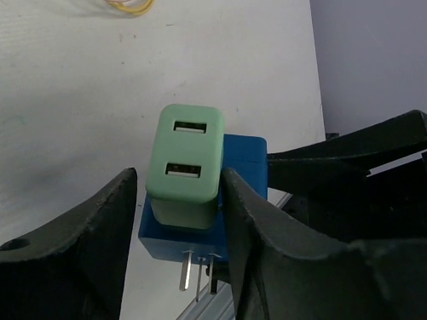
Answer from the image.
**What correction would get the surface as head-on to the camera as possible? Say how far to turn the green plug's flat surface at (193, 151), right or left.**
Turn it 4 deg right.

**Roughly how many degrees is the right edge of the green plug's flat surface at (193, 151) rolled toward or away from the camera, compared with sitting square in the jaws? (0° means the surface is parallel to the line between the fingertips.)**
4 deg toward.

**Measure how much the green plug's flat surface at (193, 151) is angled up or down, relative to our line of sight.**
16 deg up.

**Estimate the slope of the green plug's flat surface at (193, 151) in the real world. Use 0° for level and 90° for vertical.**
57 deg.

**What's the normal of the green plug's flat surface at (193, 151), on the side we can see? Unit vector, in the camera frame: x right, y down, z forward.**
[-0.01, -0.26, -0.97]

